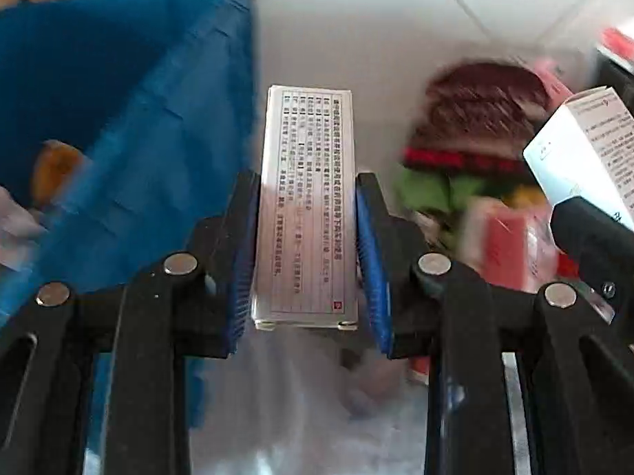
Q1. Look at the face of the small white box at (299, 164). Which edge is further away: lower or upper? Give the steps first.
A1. Normal (right, down, forward): (0.09, -0.27, -0.96)
Result: Upper.

